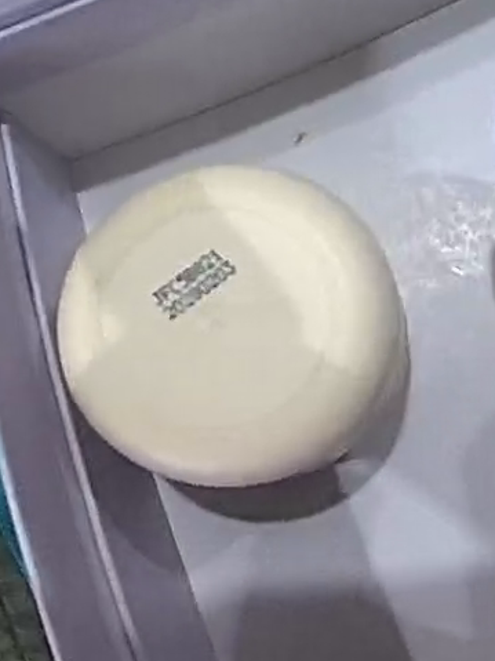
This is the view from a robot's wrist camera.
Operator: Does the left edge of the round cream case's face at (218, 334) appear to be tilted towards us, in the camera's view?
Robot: no
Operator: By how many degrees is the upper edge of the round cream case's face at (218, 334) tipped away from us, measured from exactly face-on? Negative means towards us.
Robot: 6
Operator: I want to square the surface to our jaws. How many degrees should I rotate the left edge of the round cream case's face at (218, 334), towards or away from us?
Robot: turn it towards us by 13 deg
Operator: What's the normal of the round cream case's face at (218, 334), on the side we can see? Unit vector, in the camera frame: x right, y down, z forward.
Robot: [-0.17, -0.11, -0.98]
